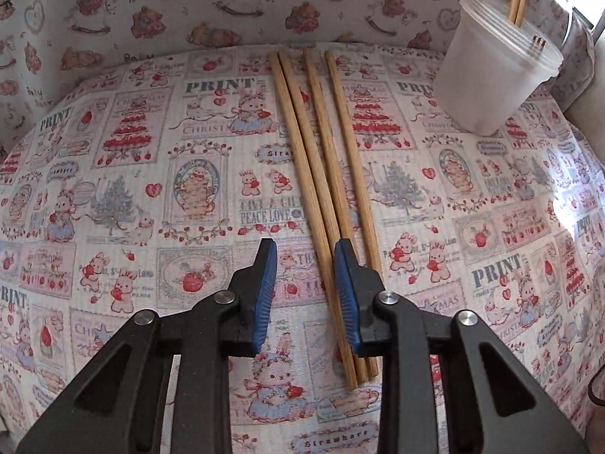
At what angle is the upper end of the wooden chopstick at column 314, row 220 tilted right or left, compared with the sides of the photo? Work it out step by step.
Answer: Ends: upper column 274, row 51; lower column 353, row 388
Result: 13° left
